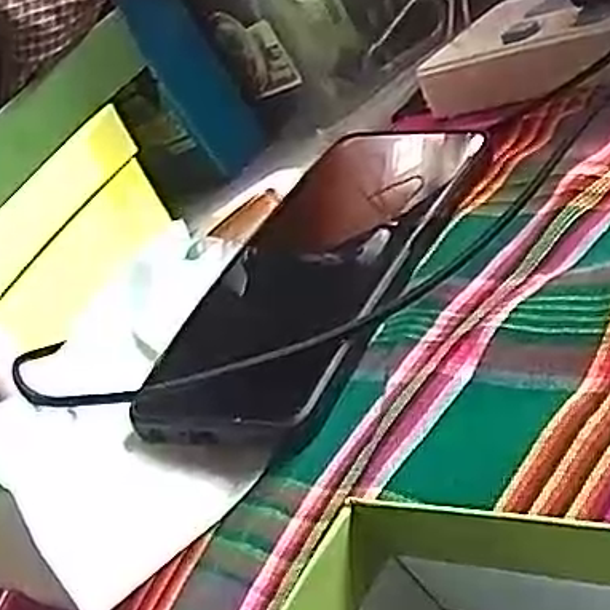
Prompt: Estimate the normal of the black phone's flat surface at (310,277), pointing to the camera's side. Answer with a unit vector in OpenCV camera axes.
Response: x=-0.29, y=-0.78, z=-0.55

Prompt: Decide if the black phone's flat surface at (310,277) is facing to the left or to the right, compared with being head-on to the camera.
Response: To the left

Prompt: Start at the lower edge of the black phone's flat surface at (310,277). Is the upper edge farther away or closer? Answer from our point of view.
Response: Farther away

